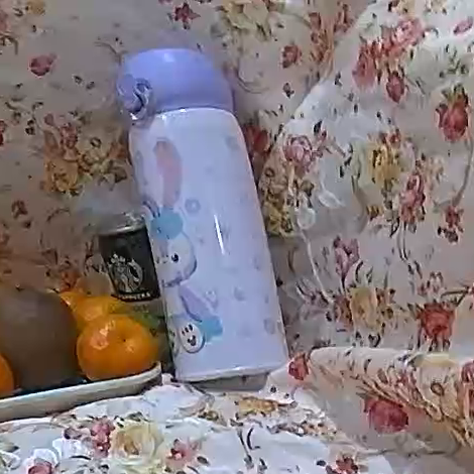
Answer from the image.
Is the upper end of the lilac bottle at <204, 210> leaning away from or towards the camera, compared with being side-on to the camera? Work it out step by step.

Ends: upper <161, 48>; lower <237, 377>
Axis, lower to upper (right, down, forward): (-0.18, -0.97, 0.14)
Result: away

